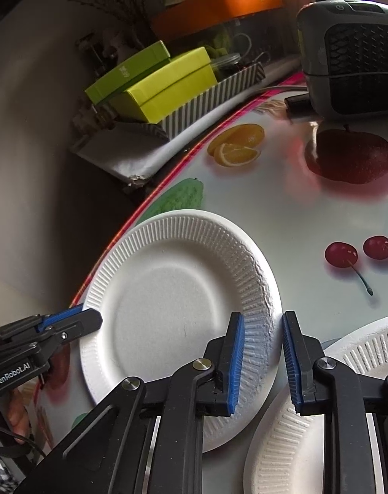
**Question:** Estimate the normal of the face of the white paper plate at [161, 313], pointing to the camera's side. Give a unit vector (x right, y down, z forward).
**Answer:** [-0.52, -0.42, -0.74]

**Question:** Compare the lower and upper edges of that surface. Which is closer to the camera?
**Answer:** Lower.

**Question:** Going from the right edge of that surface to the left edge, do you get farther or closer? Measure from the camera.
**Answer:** Farther.

